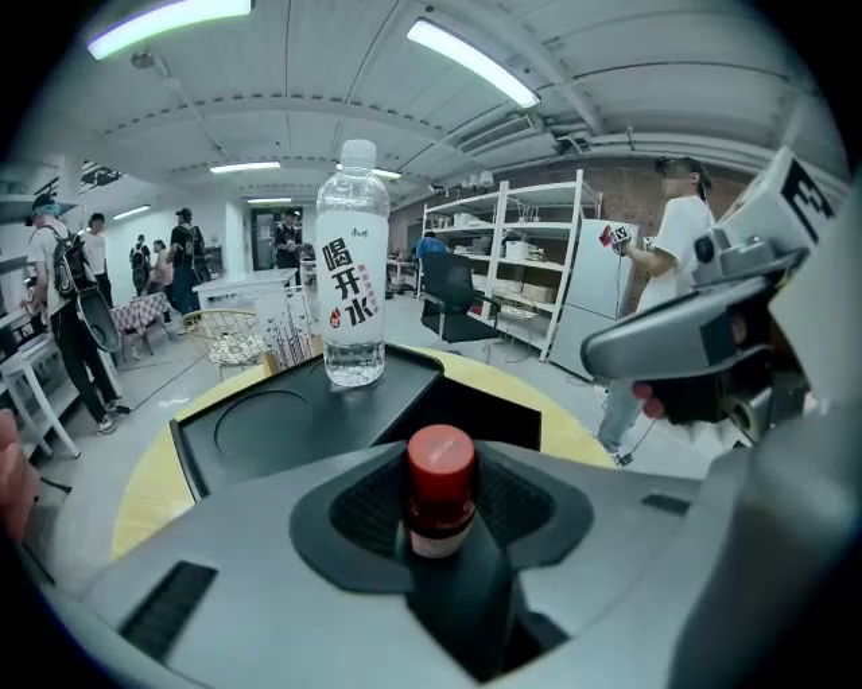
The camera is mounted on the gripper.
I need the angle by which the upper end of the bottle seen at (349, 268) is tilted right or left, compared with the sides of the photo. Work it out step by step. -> Ends: upper (359, 139); lower (355, 386)
Result: 1 deg right.
